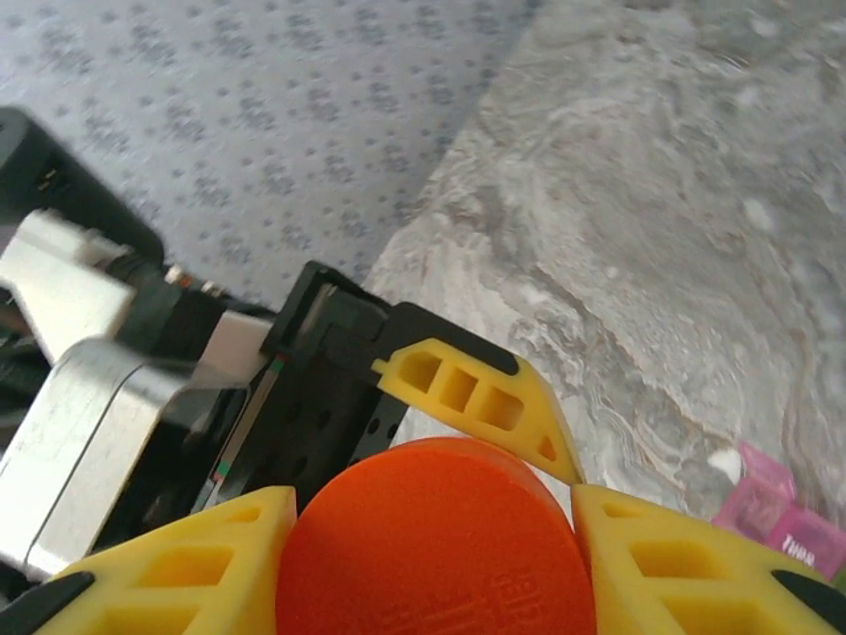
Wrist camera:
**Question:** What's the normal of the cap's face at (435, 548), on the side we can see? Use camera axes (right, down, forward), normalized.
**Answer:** [-0.14, -0.13, -0.98]

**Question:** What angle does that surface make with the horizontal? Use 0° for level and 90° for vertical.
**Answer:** 43 deg

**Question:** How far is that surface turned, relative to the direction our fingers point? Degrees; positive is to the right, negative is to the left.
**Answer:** -9

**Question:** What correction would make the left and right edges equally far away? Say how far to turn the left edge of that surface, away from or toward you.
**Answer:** turn it 7 deg toward me

